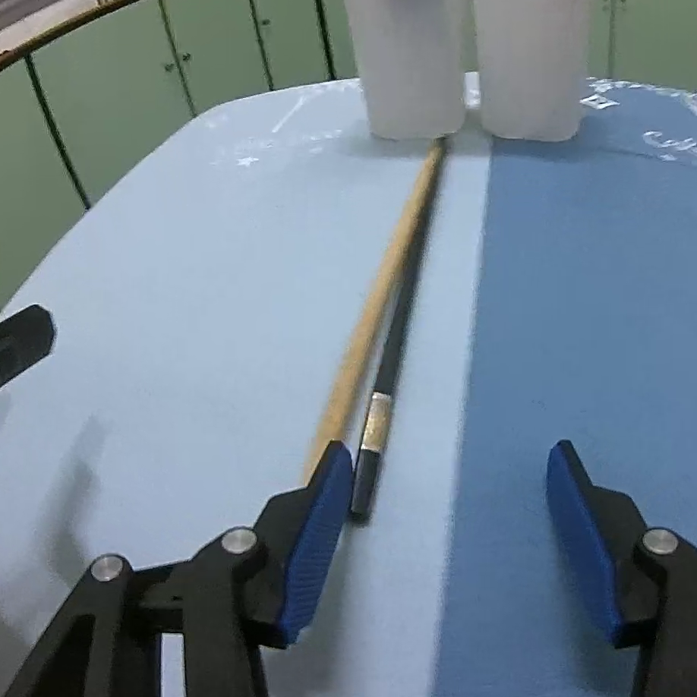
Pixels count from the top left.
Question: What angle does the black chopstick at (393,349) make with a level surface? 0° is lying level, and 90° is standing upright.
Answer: 1 deg

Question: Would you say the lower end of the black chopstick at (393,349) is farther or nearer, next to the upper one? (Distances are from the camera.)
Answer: Nearer

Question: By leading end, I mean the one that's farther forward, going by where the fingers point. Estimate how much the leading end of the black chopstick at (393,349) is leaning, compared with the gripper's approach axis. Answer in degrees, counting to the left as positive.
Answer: -6

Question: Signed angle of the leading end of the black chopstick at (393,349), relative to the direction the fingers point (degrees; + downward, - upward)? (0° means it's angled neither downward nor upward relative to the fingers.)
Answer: -33

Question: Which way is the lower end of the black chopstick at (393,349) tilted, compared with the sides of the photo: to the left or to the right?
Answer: Left

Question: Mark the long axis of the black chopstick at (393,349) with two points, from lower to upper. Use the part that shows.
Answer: (356,522) and (435,176)

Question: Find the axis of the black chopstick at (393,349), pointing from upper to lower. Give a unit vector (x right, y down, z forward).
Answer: [-0.23, 0.75, -0.62]

